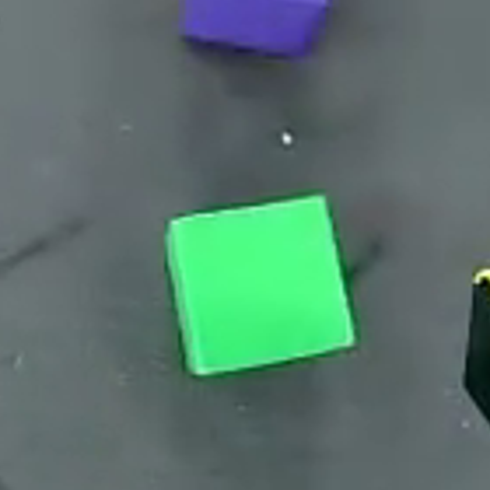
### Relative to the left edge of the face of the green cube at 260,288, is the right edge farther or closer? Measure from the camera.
farther

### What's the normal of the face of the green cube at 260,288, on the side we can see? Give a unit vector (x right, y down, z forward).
x=0.14, y=-0.12, z=-0.98

